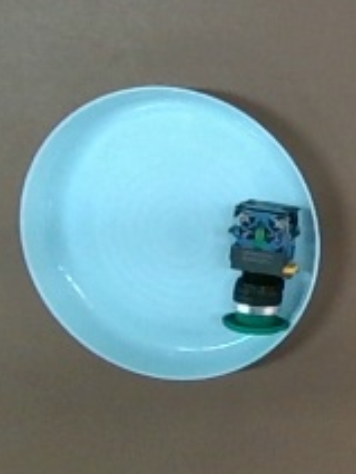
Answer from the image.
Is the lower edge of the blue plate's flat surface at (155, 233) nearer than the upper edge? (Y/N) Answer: N
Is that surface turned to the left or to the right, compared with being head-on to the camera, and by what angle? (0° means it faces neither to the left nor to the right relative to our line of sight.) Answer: left by 24 deg
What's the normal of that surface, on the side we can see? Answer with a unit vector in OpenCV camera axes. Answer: (-0.38, 0.20, -0.90)
